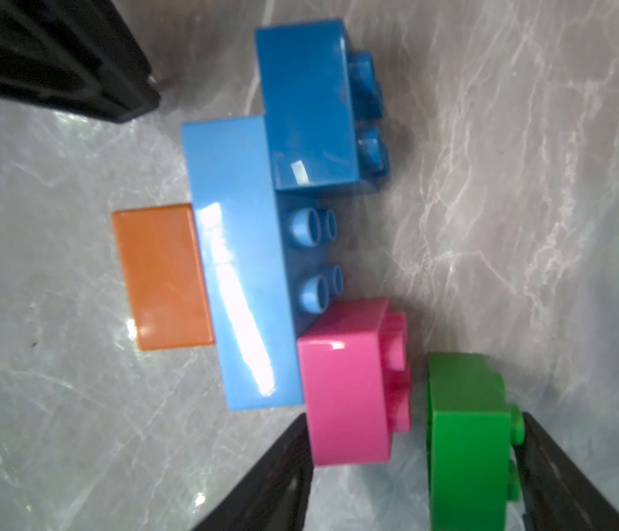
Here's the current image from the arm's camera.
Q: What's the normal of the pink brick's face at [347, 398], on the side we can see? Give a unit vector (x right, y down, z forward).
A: [-0.34, 0.13, -0.93]
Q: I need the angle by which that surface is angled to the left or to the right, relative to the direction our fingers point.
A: 0 deg
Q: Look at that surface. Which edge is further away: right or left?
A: The left edge
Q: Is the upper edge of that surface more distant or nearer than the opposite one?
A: Nearer
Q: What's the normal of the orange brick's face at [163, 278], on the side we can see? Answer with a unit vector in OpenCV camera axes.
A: [-0.34, 0.14, -0.93]
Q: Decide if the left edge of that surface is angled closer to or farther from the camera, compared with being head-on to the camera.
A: Farther from the camera
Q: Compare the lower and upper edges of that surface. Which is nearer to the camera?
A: The upper edge
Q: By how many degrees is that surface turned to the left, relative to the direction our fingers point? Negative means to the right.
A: 0
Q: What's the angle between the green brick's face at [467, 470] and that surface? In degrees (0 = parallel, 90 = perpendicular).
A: 2 deg
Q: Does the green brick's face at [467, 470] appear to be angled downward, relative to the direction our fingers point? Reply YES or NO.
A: NO
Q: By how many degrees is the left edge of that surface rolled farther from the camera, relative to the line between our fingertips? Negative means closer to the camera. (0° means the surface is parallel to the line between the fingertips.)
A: 2
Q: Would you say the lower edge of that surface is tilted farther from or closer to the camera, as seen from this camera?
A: Farther from the camera
